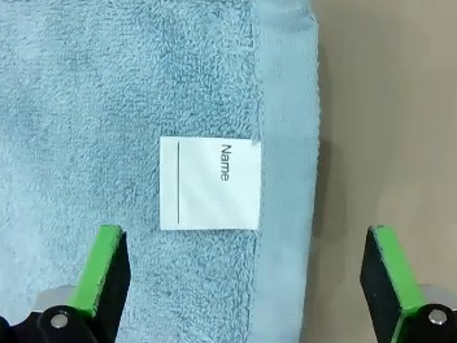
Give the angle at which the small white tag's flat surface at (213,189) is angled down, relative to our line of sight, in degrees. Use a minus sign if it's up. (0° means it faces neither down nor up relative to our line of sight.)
20
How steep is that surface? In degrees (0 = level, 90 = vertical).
3°
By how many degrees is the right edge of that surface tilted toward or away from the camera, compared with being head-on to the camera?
toward by 12°
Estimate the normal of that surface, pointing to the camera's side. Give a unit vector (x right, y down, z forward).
(-0.17, 0.31, -0.94)
